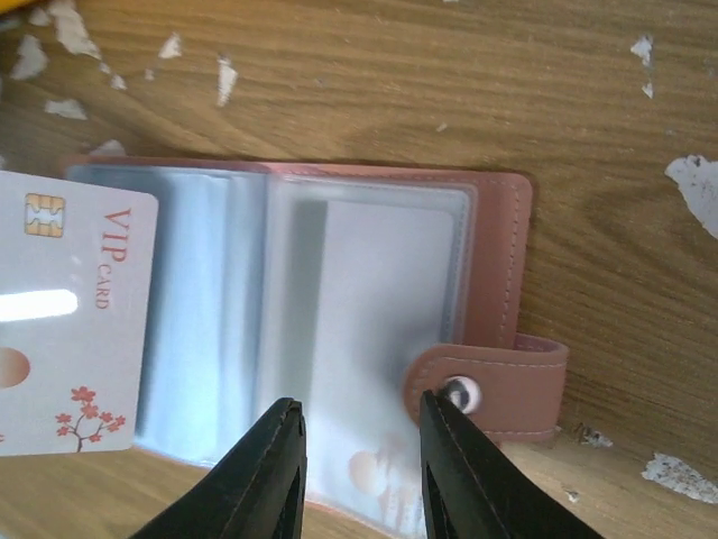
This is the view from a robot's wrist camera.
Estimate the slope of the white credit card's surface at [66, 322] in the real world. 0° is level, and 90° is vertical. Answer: 48 deg
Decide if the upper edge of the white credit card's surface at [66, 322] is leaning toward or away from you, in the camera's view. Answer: Toward me
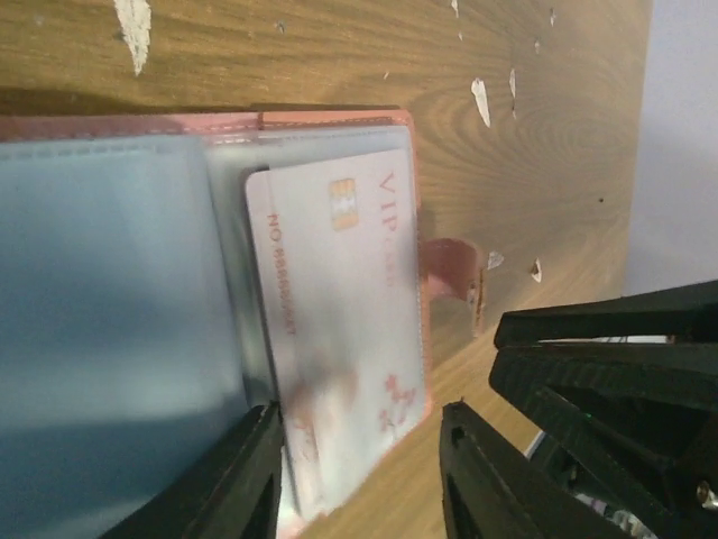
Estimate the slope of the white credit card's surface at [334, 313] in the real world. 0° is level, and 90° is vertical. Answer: 1 deg
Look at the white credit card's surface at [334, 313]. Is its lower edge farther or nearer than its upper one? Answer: Farther
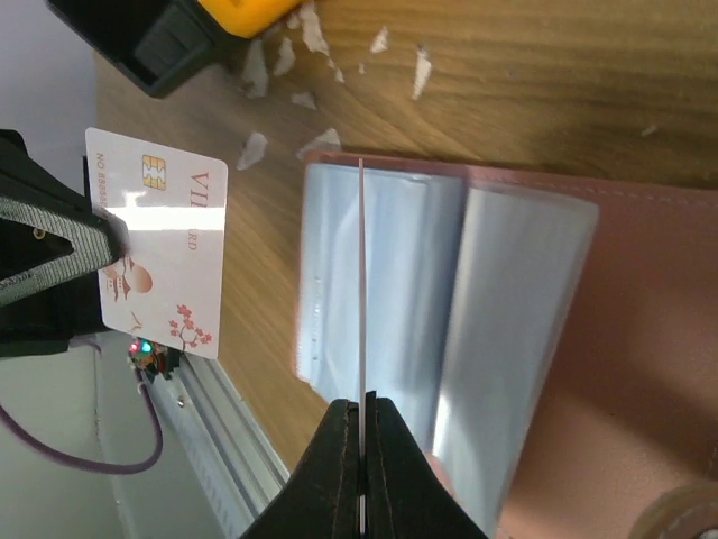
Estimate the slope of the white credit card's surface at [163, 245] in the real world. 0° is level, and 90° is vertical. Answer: 38 deg
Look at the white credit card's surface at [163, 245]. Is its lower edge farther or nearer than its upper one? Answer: Farther
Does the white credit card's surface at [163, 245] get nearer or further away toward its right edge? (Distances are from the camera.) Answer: Nearer
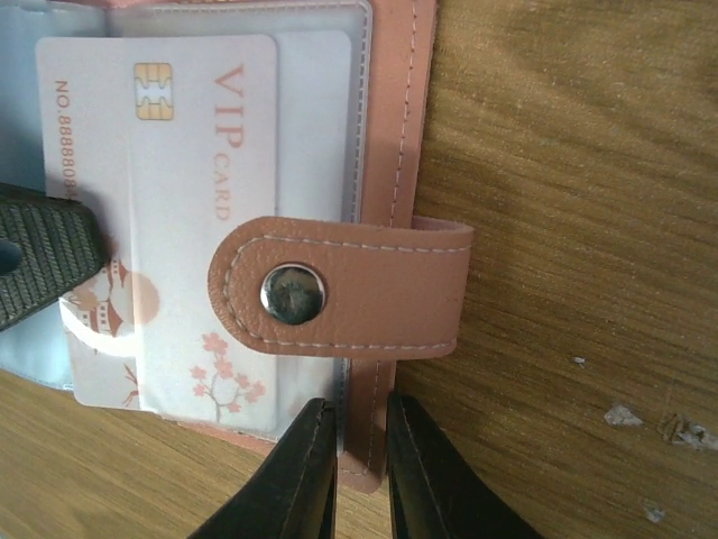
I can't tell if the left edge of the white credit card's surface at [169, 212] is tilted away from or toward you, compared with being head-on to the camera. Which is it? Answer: Away from me
